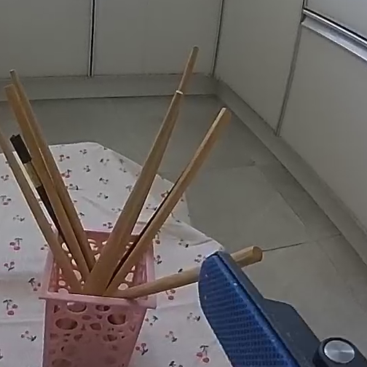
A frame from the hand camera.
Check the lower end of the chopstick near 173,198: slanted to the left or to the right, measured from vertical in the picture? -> to the left
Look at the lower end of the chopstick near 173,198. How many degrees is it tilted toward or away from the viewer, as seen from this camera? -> away from the viewer by 3°
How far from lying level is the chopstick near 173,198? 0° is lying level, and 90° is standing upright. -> 51°
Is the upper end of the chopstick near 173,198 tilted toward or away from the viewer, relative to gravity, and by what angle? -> away from the viewer by 33°
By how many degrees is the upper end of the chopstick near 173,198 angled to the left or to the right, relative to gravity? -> to the right by 26°
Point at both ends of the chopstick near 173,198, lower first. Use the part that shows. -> 113,282 and 228,110
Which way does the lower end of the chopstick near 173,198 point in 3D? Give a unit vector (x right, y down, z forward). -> x=-0.55, y=0.83, z=0.02
